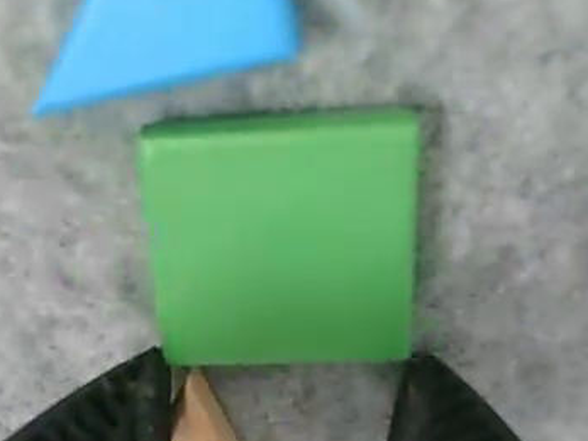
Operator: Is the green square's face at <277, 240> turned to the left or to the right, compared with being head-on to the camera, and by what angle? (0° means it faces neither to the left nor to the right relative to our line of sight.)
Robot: 0 degrees
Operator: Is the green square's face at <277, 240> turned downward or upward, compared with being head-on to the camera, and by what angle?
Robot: down by 28 degrees
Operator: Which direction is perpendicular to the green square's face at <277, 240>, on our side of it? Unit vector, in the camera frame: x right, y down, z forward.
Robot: (0.02, 0.44, -0.90)
